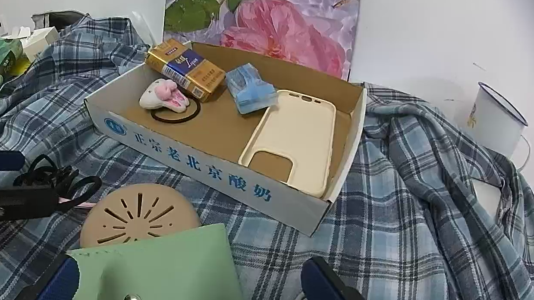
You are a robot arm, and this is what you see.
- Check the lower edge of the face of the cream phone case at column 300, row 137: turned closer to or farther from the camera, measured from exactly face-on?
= closer
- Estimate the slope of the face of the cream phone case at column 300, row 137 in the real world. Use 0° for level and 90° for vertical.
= 5 degrees
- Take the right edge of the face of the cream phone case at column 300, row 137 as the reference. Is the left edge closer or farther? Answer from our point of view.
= closer
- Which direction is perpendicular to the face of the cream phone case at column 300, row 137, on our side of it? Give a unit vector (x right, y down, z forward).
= [0.12, -0.73, -0.68]
